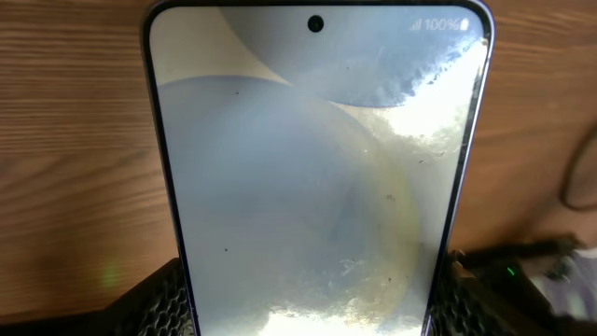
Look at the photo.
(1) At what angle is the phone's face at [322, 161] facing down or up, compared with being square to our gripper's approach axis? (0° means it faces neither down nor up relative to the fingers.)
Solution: up by 5 degrees
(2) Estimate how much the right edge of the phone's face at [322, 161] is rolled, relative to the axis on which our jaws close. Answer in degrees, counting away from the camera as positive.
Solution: 0
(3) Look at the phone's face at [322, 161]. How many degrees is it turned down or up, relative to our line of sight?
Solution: down by 20 degrees
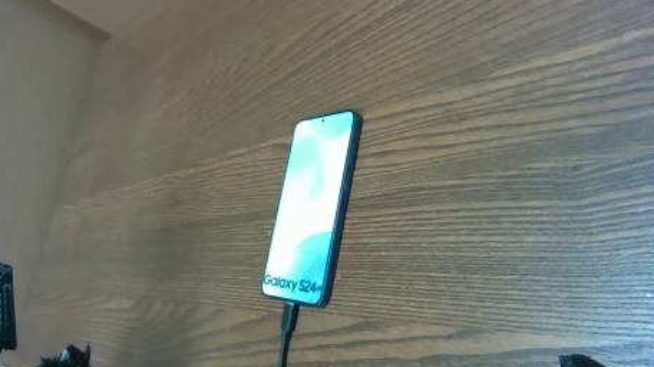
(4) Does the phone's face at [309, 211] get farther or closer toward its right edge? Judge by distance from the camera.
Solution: closer
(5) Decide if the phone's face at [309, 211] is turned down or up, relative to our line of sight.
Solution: up
